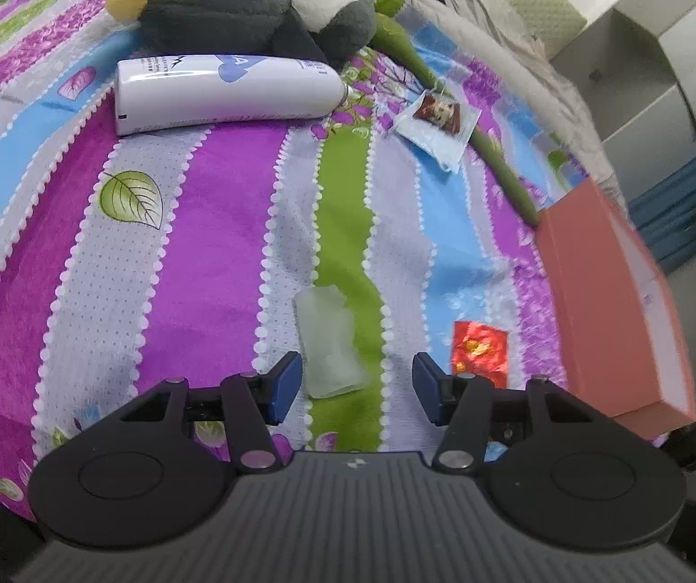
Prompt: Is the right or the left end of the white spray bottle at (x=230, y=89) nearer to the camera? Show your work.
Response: Ends: right (x=348, y=93); left (x=114, y=102)
Axis, left to right (right, down, forward): x=0.72, y=-0.32, z=0.61
Result: Left.

